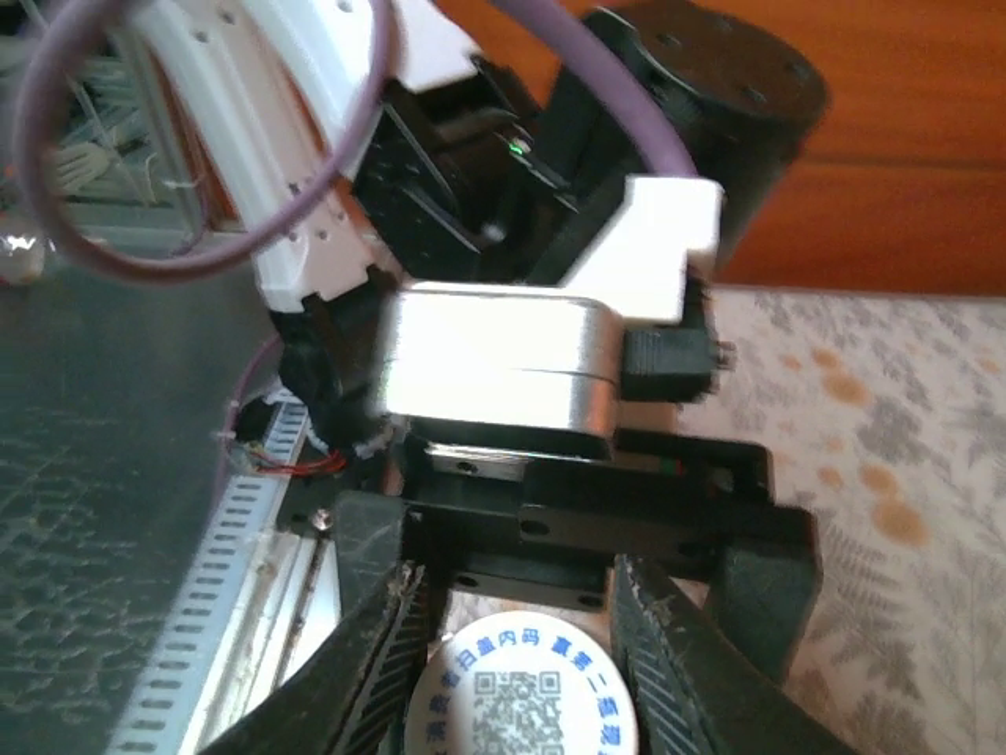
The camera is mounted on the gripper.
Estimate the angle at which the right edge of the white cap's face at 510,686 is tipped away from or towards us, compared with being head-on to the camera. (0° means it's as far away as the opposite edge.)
2 degrees towards us
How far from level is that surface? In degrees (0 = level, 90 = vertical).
18 degrees
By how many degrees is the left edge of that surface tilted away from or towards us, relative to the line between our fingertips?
1 degree away from us
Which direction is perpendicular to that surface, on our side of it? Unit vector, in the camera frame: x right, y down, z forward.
(-0.05, -0.49, -0.87)
